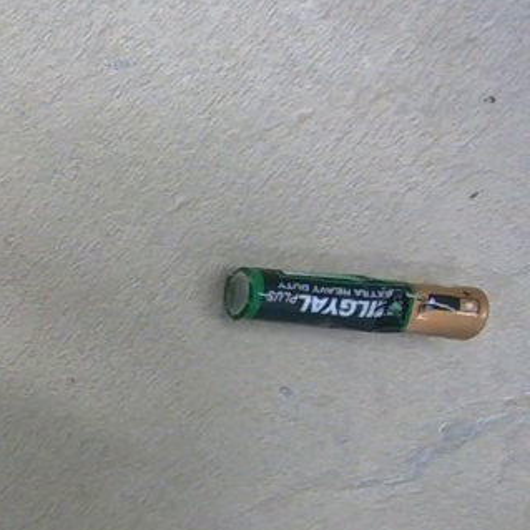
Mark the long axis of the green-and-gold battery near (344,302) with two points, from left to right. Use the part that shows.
(225,288) and (487,318)
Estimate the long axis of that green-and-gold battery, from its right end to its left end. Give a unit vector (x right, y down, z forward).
x=-0.86, y=-0.14, z=-0.49
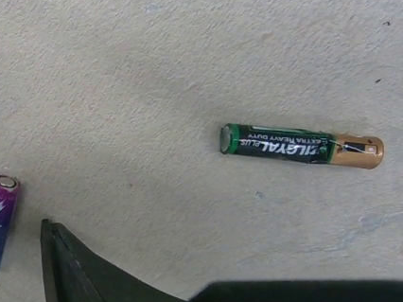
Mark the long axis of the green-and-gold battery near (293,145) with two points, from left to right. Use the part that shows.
(220,137) and (383,155)
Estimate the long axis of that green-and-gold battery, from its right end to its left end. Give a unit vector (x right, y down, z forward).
x=-0.94, y=-0.12, z=-0.31
